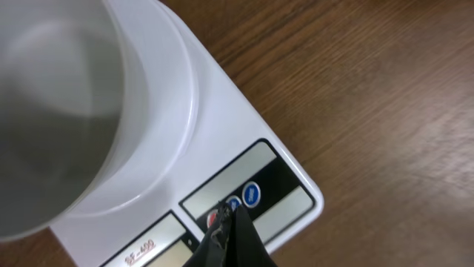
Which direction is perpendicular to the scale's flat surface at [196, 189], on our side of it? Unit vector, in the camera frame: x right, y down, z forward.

[-0.02, 0.05, -1.00]

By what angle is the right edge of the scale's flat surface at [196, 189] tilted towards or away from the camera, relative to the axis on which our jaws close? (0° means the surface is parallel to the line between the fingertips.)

Towards by 1 degree.

